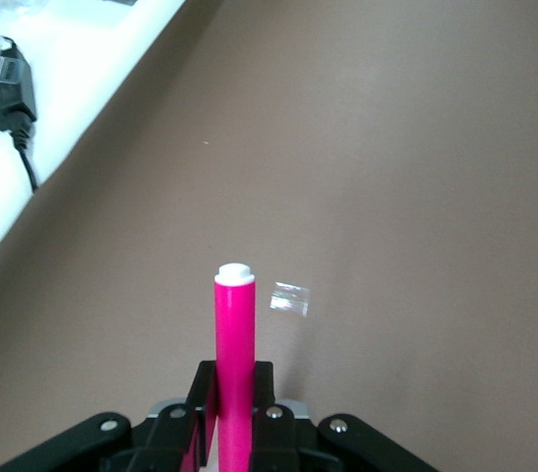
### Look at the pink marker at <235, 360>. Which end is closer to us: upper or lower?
Upper.

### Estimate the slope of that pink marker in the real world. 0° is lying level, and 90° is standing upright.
40 degrees.

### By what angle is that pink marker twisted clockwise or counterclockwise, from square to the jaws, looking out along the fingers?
2 degrees clockwise.

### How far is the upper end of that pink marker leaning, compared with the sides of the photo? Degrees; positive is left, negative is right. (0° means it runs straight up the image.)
0

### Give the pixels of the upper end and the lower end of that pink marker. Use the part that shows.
<235, 263> and <235, 471>

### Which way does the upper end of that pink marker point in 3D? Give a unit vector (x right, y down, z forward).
[0.02, -0.97, -0.23]

